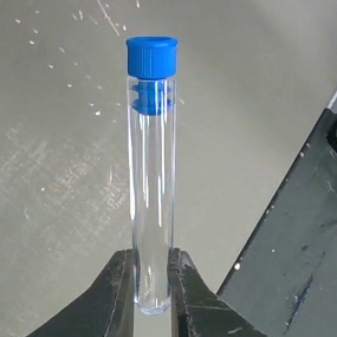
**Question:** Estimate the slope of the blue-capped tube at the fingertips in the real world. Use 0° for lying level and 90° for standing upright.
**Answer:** 24°

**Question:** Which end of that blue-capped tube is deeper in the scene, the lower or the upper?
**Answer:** The lower end

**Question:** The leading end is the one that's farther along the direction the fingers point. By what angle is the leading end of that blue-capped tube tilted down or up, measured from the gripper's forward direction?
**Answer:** Up by 65°

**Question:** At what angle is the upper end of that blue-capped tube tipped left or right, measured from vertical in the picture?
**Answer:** 0°

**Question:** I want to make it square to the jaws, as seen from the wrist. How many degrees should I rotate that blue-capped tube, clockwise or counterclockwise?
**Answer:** Turn it counterclockwise by 1°

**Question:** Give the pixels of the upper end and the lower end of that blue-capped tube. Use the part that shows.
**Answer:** (152,37) and (152,313)

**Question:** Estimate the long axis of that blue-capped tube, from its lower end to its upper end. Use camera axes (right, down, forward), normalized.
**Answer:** x=0.01, y=-0.94, z=-0.35

